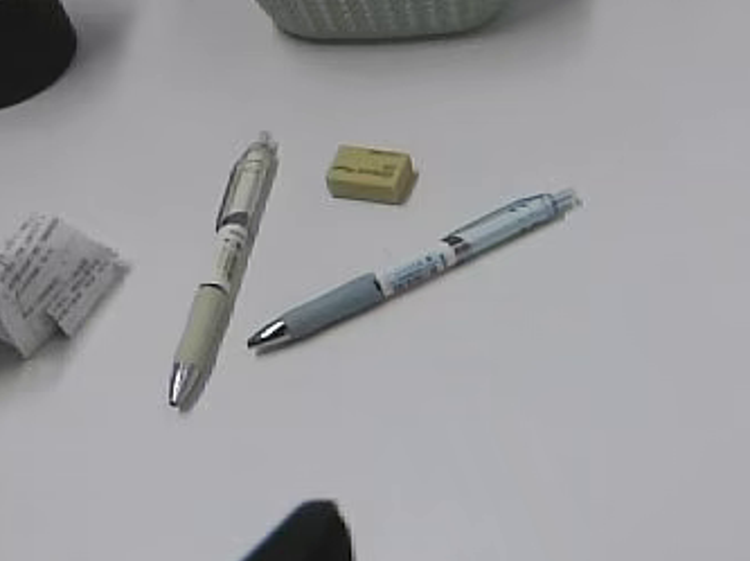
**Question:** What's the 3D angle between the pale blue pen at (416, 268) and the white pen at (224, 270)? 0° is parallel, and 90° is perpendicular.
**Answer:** 55°

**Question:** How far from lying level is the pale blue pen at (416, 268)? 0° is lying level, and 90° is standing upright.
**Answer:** 0°

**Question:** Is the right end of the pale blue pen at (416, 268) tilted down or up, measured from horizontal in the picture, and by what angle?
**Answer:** Up by 26°

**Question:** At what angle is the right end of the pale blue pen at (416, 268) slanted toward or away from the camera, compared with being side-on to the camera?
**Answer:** Away by 11°

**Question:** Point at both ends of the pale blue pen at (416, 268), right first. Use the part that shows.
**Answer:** (574, 190) and (250, 349)

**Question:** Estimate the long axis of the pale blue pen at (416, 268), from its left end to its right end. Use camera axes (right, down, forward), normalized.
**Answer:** (0.88, -0.44, 0.15)

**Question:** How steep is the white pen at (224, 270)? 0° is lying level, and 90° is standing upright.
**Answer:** 0°

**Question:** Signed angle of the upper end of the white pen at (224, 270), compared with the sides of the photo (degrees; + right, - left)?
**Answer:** 18

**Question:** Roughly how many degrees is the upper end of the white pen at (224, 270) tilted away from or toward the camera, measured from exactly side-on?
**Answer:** Away by 39°

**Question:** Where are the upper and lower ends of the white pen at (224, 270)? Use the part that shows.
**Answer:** (267, 133) and (179, 408)

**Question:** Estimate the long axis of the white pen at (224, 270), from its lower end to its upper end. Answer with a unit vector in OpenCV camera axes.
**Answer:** (0.16, -0.75, 0.64)

